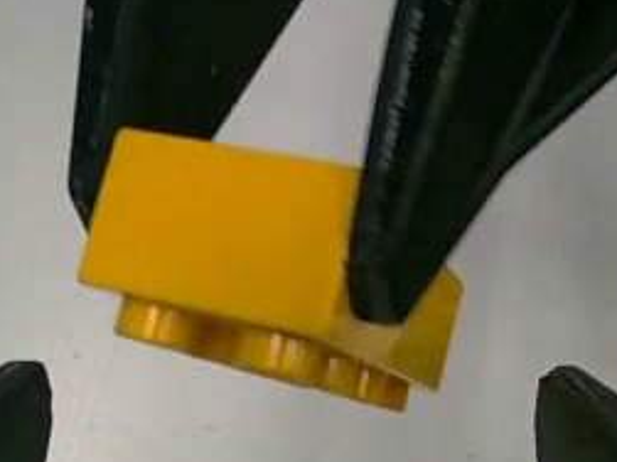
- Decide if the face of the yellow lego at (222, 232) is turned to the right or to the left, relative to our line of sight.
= to the left
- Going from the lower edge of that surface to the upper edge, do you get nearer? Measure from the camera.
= no
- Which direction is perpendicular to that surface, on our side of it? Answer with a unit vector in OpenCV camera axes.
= (-0.28, -0.18, -0.94)
